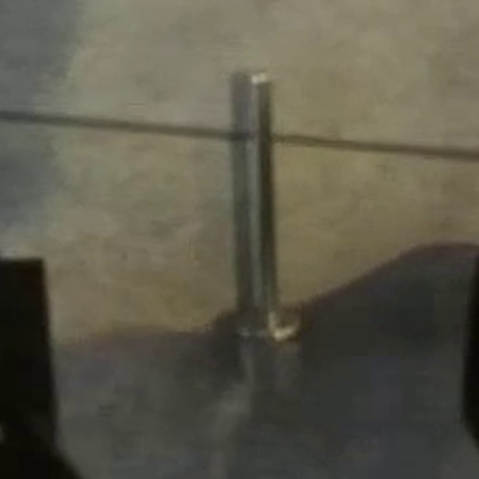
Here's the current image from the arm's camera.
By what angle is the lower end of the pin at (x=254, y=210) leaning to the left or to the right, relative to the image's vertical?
To the right by 2 deg.

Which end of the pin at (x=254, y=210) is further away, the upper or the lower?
The lower end.

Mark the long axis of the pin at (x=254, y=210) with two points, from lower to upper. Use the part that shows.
(x=260, y=349) and (x=249, y=71)

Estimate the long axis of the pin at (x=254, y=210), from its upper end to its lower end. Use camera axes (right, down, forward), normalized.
(0.04, 0.92, 0.39)

